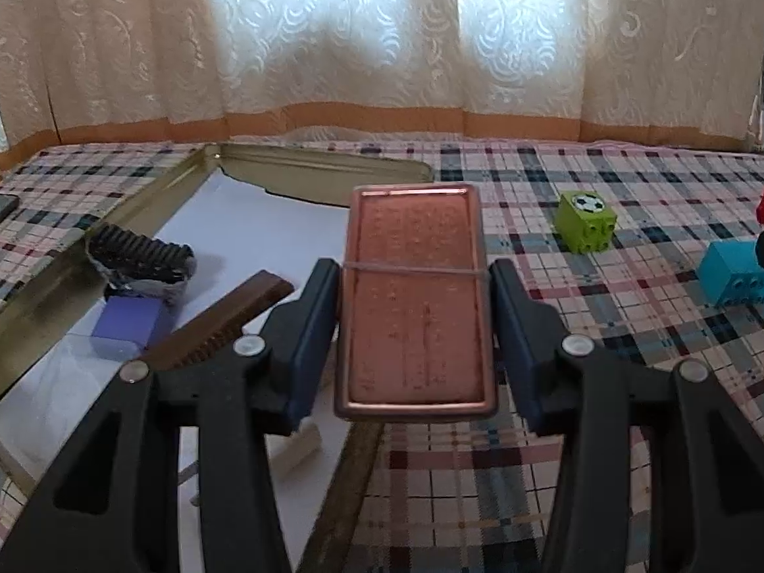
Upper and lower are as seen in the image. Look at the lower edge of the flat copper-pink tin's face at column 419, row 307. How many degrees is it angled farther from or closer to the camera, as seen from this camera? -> closer to the camera by 21 degrees
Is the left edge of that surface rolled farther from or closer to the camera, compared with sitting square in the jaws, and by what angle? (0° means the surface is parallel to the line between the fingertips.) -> farther from the camera by 3 degrees
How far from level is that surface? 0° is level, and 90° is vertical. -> 23 degrees
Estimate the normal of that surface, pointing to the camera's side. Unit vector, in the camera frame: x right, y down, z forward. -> x=-0.11, y=-0.40, z=-0.91
